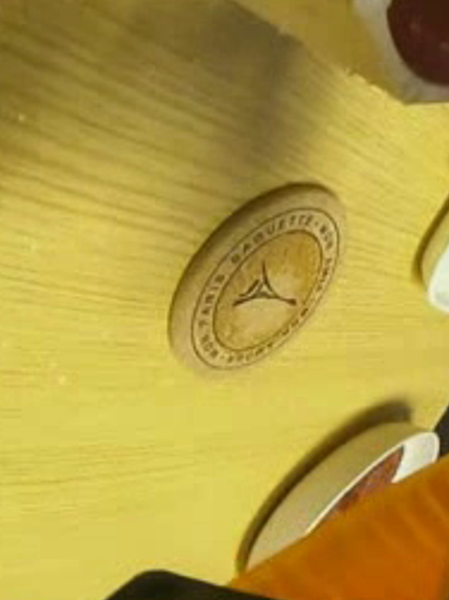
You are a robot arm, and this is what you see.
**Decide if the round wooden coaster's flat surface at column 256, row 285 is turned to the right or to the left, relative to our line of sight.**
right

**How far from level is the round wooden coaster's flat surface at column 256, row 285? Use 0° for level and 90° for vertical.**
1°

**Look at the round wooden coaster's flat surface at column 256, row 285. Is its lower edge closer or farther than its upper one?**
farther

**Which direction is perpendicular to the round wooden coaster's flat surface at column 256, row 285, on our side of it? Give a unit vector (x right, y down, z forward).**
x=0.68, y=0.44, z=-0.58

